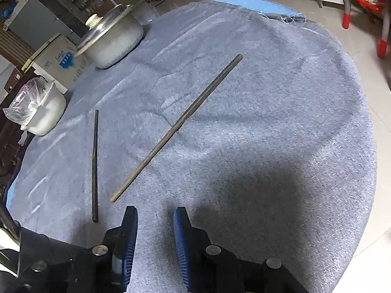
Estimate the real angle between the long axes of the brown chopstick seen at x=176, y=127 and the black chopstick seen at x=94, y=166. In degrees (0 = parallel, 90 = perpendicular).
68 deg

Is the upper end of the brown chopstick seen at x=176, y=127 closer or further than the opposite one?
Further

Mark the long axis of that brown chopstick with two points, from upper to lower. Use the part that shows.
x=241, y=54 and x=111, y=201

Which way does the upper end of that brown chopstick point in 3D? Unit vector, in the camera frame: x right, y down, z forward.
x=0.65, y=-0.75, z=0.14

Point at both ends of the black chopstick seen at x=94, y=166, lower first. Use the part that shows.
x=95, y=222 and x=96, y=109

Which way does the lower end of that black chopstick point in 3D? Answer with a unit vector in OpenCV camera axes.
x=0.33, y=0.67, z=-0.66

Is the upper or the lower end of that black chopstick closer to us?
Lower

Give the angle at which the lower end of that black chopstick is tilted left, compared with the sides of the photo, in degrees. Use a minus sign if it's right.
1

